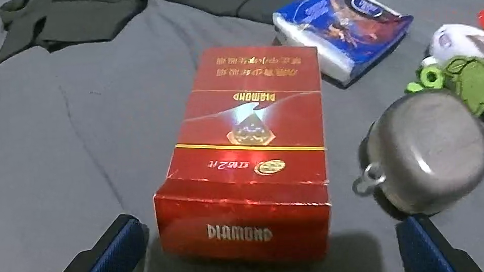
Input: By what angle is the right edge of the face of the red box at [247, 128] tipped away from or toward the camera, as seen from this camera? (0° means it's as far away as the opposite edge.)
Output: toward by 7°
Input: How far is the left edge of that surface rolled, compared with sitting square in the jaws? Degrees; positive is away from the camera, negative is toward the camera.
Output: 3
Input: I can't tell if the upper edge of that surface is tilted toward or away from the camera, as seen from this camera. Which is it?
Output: away
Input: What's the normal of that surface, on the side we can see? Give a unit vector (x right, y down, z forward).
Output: (-0.11, -0.64, -0.76)
